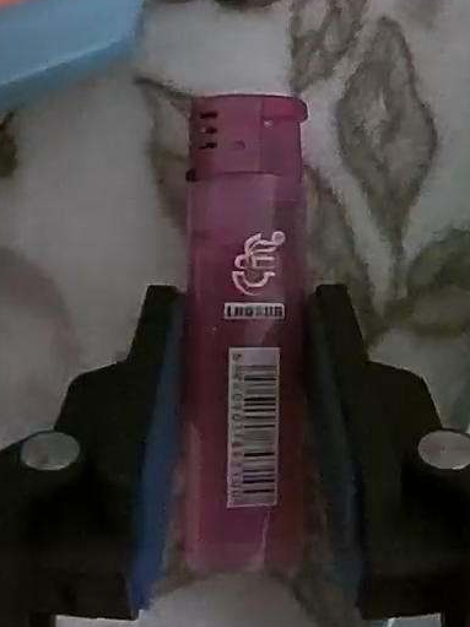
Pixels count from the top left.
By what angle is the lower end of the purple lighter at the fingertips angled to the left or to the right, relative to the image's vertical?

Left by 1°.

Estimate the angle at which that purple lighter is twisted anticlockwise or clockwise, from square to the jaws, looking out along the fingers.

Clockwise by 1°.

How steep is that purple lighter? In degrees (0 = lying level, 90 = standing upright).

3°.

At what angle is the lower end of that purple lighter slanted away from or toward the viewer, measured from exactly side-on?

0°.

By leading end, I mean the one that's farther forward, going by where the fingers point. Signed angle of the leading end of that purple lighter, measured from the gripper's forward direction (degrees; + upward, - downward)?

58

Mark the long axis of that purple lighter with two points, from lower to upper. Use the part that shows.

(241,573) and (248,95)

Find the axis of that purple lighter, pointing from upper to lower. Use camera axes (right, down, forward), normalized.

[-0.01, 1.00, -0.03]

